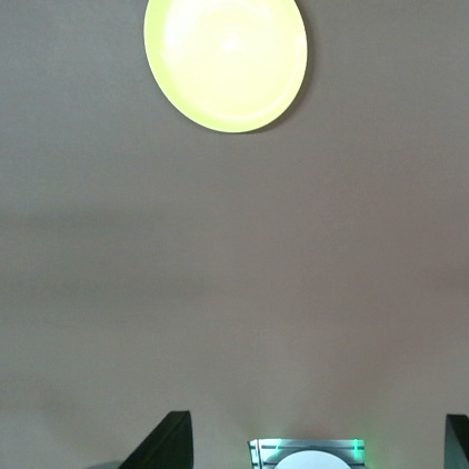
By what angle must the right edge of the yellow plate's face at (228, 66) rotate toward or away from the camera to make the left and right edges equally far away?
turn it away from the camera by 16°
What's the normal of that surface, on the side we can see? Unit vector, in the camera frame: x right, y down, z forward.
(-0.26, 0.29, -0.92)
